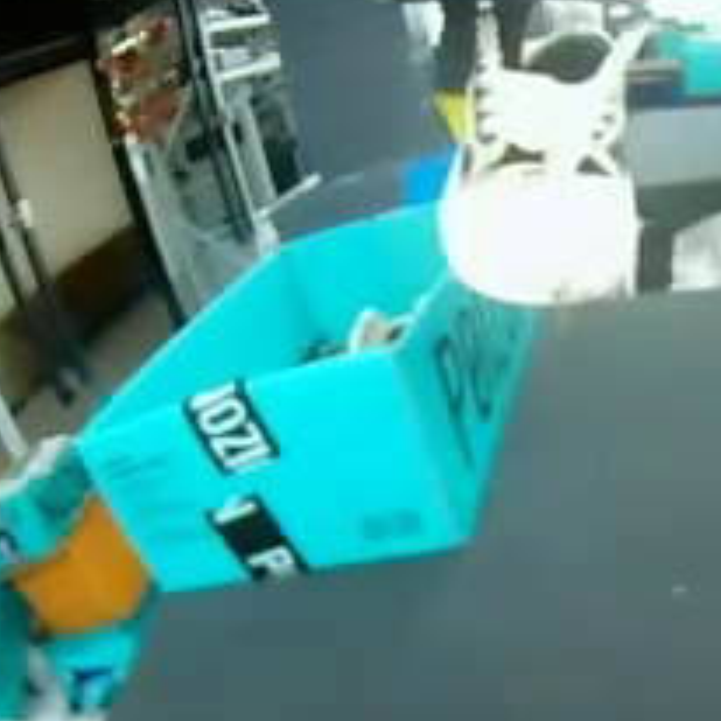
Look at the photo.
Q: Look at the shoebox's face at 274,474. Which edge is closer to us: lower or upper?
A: Upper
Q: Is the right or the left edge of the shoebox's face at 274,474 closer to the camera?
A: Right
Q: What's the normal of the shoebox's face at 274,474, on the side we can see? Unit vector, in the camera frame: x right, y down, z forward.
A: (-0.29, 0.44, -0.85)
